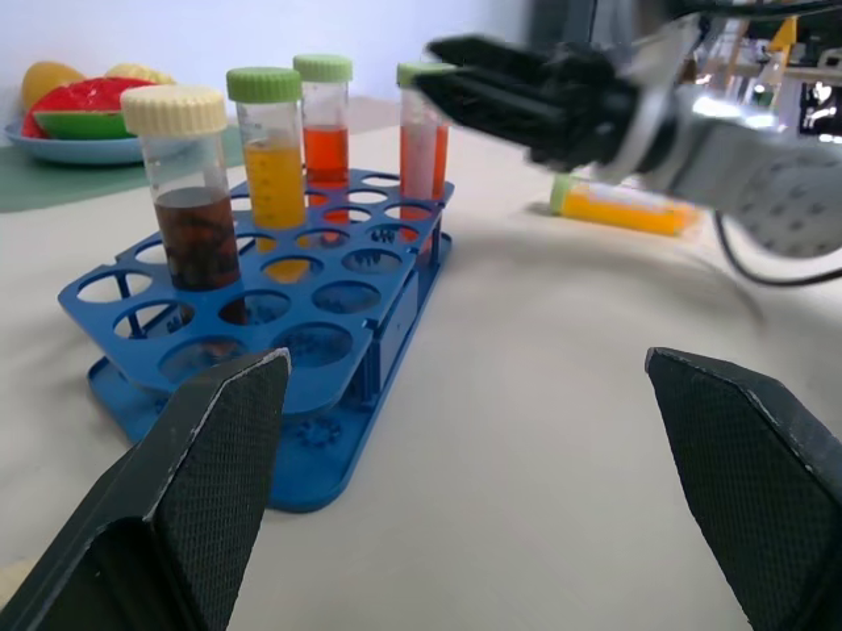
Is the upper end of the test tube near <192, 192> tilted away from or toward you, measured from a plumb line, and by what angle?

Toward by 4 deg.

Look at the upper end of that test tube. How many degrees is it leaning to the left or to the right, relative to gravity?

Right by 1 deg.

